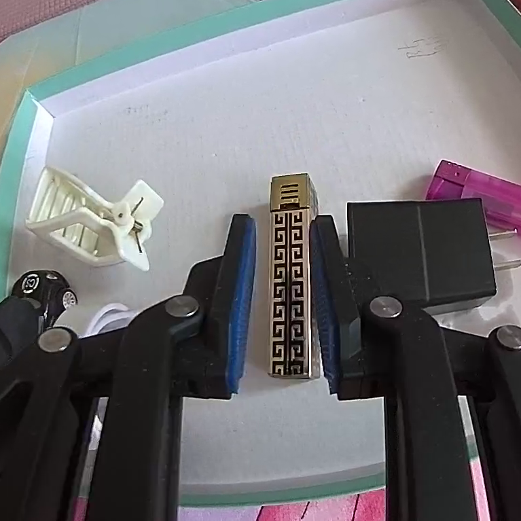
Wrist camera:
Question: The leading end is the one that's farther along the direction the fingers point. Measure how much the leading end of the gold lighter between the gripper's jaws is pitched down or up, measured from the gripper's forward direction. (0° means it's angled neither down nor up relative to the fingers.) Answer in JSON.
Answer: {"direction": "up", "degrees": 39}

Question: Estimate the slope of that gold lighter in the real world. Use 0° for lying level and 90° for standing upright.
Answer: 1 degree

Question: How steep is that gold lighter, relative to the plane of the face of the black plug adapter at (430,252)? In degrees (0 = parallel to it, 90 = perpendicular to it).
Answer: 1 degree

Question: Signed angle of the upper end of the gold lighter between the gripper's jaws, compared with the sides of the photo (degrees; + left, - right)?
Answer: 2

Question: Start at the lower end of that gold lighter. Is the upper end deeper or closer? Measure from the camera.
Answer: deeper

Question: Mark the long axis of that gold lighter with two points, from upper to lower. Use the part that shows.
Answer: (287,174) and (294,379)

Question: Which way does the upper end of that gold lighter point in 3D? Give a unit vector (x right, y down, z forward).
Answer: [0.00, -0.96, 0.29]

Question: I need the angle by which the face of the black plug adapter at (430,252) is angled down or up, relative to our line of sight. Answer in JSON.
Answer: {"direction": "up", "degrees": 19}

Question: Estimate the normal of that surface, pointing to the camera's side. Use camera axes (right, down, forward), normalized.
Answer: [-0.17, -0.30, -0.94]

